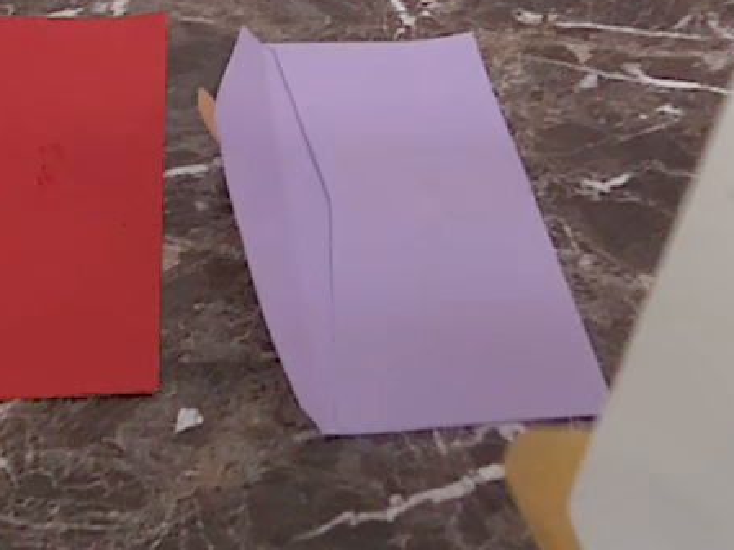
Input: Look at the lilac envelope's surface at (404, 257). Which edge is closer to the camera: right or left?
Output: the left edge
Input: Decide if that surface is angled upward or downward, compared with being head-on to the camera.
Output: upward
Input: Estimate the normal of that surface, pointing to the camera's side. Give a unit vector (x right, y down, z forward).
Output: [0.11, -0.67, -0.74]
